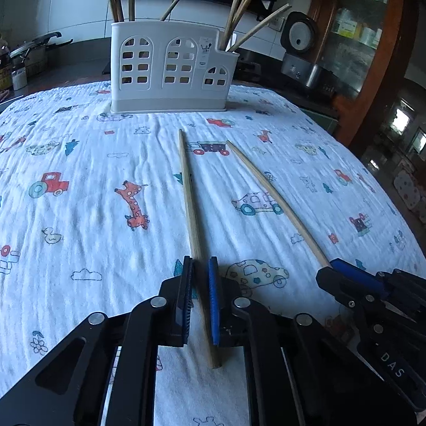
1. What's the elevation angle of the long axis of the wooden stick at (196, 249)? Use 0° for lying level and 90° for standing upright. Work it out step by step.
Ends: upper (180, 129); lower (214, 368)
Axis, lower to upper (right, down, forward): [-0.17, -0.79, 0.59]
Up: [0.21, -0.63, -0.74]
Result: 2 degrees
